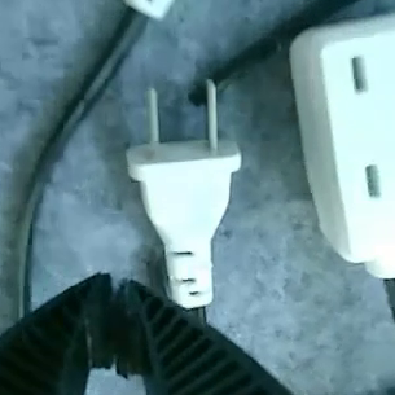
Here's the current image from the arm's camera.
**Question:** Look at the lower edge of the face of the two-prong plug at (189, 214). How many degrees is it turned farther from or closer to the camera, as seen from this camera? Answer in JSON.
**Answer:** {"direction": "farther", "degrees": 29}

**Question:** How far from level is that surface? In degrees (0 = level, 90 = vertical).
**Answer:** 6°.

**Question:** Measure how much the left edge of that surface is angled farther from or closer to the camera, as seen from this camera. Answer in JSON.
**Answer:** {"direction": "closer", "degrees": 9}

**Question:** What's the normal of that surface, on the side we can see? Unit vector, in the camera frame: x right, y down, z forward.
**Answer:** (0.14, 0.46, -0.88)

